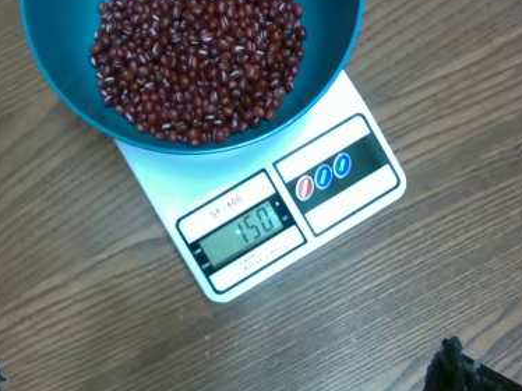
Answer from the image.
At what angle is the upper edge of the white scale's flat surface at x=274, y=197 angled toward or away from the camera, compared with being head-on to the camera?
1 degree away from the camera
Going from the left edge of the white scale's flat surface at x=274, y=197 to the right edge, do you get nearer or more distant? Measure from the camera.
More distant
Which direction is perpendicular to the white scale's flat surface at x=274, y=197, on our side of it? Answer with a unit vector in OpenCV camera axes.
(0.14, -0.02, -0.99)
